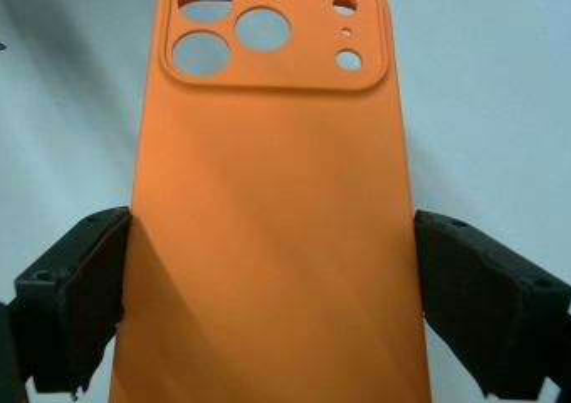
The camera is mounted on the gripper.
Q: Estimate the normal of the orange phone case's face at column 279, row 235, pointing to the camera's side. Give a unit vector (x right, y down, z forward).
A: x=0.11, y=-0.26, z=-0.96
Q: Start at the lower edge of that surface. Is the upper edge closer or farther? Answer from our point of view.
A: Farther.
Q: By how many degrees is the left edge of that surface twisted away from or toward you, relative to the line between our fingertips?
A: Away from me by 2 degrees.
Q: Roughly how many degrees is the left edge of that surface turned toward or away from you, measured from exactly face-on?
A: Toward me by 5 degrees.
